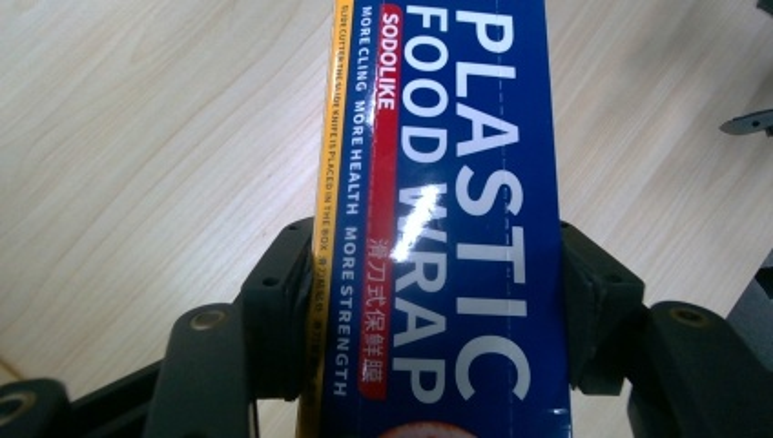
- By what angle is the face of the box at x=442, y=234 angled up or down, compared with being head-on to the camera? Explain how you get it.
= Normal (right, down, forward): (0.04, -0.30, -0.95)
Result: 15° up
